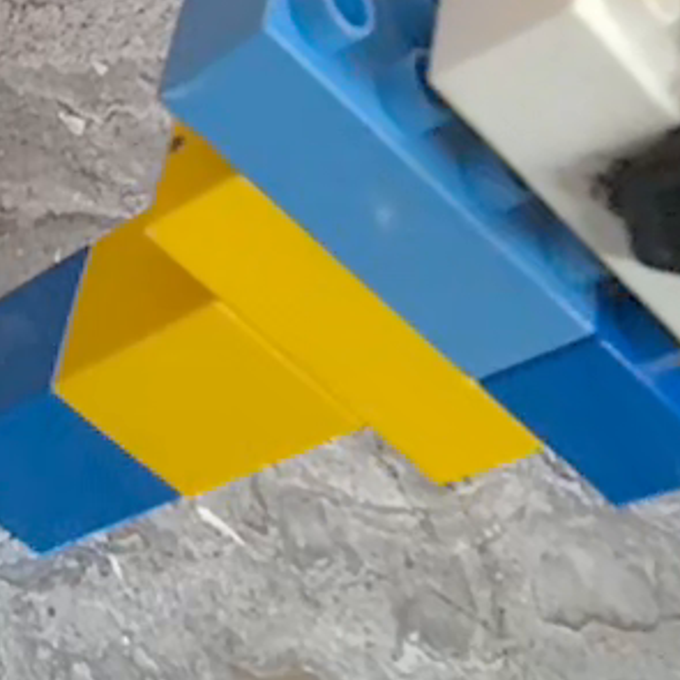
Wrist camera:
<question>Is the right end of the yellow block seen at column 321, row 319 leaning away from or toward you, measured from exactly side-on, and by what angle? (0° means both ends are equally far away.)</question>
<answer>Away from me by 20°.</answer>
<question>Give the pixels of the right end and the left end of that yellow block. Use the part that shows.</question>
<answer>column 507, row 480 and column 147, row 170</answer>
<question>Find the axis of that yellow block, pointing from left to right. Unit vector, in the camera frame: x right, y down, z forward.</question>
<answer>(0.72, 0.60, 0.35)</answer>
